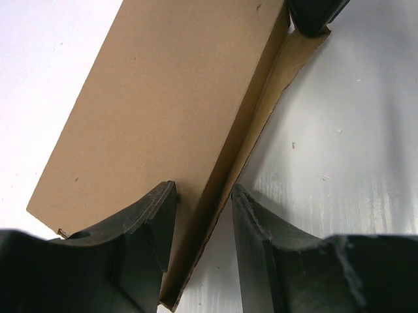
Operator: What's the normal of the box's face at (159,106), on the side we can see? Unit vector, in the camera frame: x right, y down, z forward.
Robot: (-0.33, -0.18, -0.93)
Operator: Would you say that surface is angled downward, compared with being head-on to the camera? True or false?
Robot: false
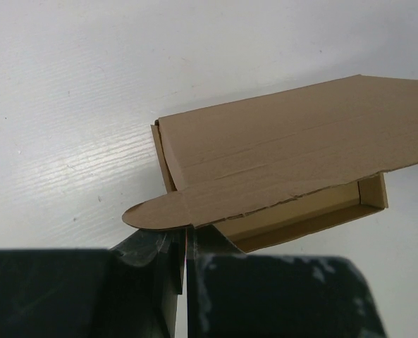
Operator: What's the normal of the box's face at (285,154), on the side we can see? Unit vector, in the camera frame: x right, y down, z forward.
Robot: (-0.13, -0.88, -0.46)
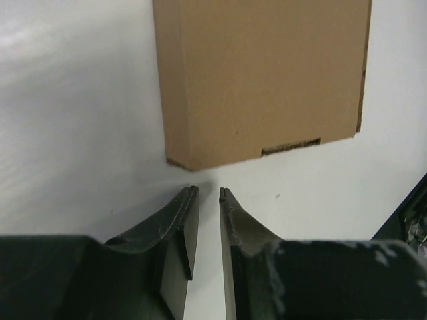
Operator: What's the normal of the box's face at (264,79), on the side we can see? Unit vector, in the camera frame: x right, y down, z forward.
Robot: (0.54, 0.18, -0.82)
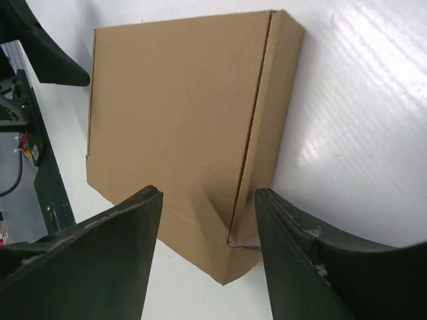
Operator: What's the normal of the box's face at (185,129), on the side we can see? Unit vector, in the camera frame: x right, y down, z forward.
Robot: (-0.66, 0.08, -0.74)
